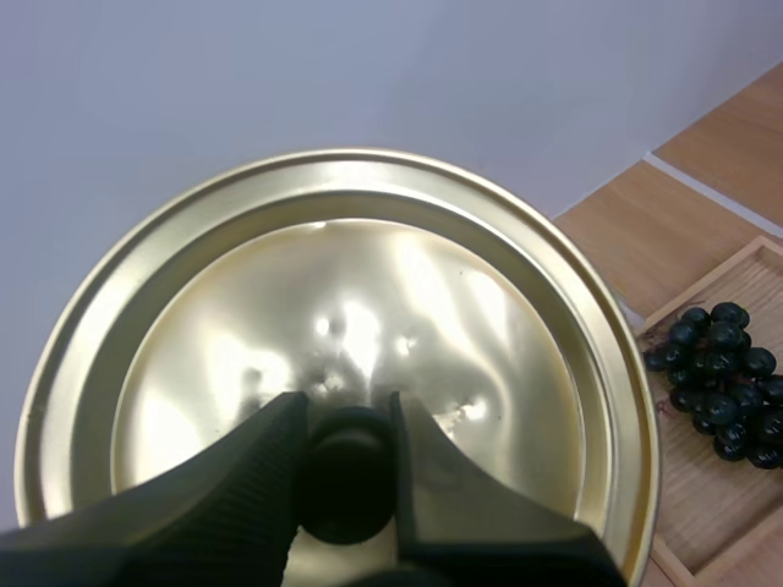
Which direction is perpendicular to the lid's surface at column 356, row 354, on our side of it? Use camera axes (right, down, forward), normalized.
x=0.02, y=-0.11, z=-0.99

